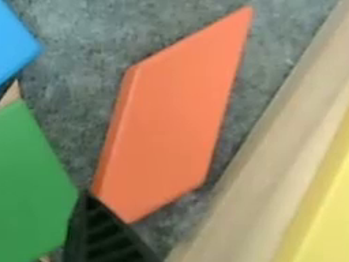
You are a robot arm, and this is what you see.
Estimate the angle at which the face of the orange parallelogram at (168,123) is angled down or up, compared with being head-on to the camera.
down by 1 deg
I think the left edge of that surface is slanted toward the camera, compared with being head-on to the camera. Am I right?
yes
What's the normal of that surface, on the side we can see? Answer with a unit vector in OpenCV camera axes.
x=0.40, y=0.02, z=-0.92
